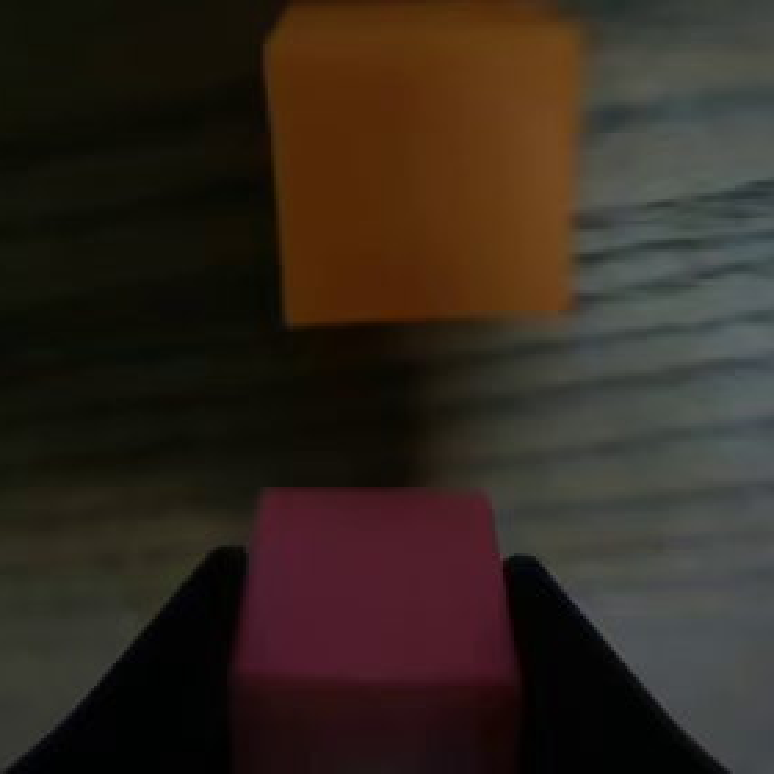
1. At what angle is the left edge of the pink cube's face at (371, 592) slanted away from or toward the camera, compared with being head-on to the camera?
toward the camera by 2 degrees
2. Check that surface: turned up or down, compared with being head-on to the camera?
up
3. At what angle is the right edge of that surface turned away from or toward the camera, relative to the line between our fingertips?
away from the camera by 2 degrees
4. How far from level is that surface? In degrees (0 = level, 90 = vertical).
86 degrees
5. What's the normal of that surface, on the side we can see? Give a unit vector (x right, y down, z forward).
(0.03, -0.83, -0.55)
